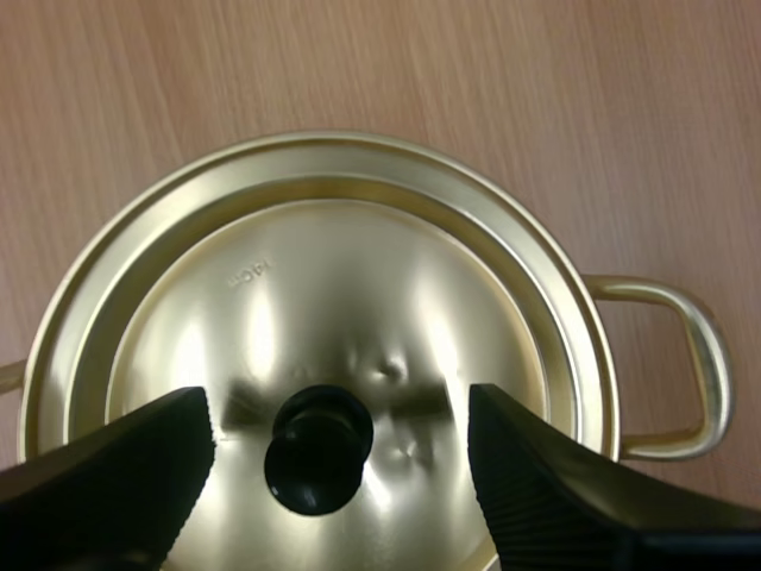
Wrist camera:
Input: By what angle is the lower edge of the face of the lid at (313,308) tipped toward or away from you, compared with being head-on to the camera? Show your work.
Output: Normal (right, down, forward): (0.01, 0.02, -1.00)
Result: 4° away from me
